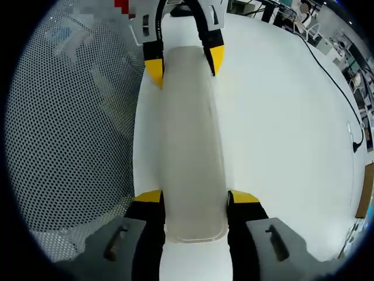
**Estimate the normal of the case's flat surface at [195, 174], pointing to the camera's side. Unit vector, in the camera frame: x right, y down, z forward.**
[-0.09, -0.27, -0.96]

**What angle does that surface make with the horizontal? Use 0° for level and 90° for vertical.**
2 deg

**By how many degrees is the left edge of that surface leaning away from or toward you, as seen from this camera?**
1 deg away from me

